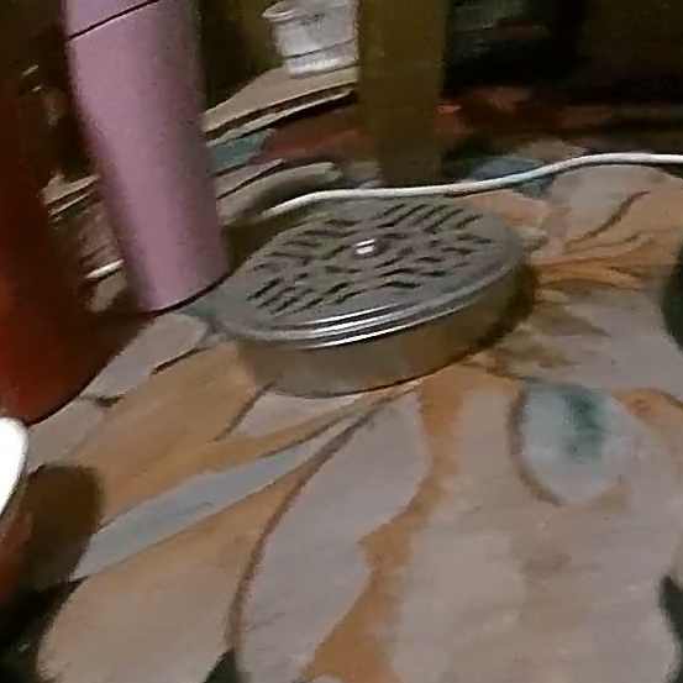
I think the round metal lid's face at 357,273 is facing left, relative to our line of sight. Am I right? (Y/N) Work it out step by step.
Normal (right, down, forward): (-0.20, -0.83, -0.52)
Result: Y
